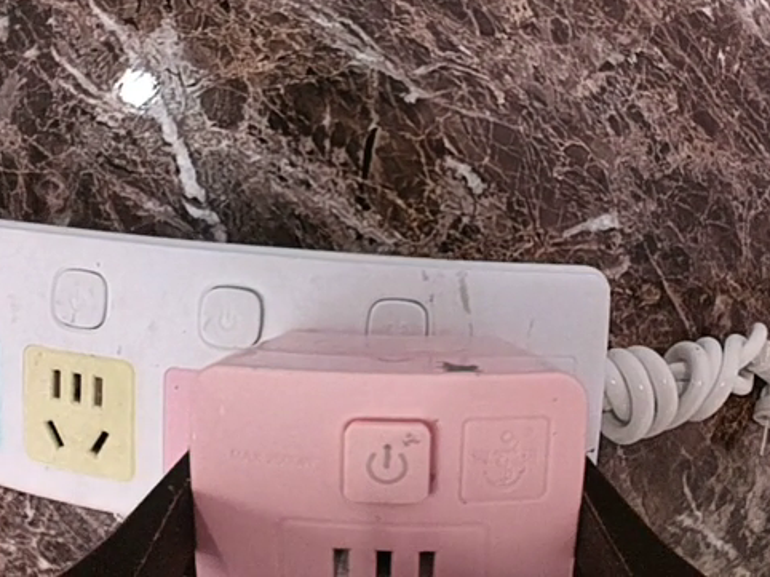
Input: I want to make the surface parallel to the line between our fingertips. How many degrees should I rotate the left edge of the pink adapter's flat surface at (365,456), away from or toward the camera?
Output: Turn it away from the camera by 3 deg.
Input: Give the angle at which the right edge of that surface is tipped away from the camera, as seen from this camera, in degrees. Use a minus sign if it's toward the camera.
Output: 1
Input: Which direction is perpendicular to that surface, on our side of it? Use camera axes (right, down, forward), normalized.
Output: (0.05, 0.02, -1.00)
